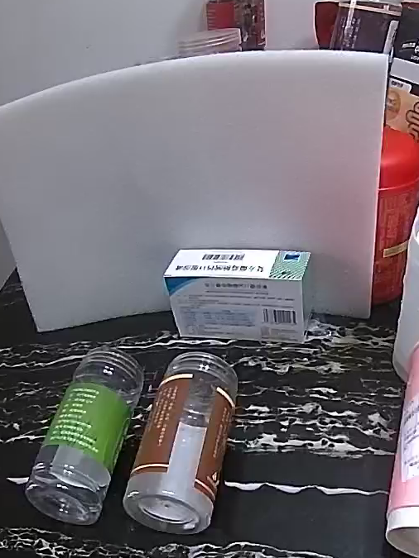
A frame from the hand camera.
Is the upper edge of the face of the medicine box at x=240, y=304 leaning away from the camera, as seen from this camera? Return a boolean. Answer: False
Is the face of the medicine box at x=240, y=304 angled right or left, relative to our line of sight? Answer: Left.
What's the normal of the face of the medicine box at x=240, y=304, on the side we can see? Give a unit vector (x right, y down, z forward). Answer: [-0.30, 0.58, -0.76]
